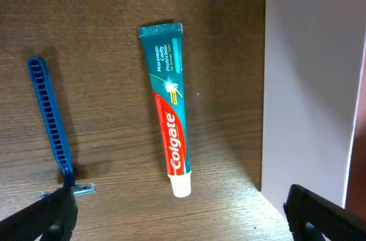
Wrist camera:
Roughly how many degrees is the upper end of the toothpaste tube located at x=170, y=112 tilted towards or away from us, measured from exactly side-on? 6 deg towards us.
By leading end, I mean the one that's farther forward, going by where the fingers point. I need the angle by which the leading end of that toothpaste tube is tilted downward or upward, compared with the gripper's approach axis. 71 deg upward.
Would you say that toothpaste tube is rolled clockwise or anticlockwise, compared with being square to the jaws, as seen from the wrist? Anticlockwise.
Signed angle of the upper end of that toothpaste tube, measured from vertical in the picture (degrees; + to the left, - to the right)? 8
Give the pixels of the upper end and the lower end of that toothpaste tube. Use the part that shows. x=158, y=24 and x=182, y=197
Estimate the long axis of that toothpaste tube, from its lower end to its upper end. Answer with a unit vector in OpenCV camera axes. (-0.13, -0.98, -0.13)
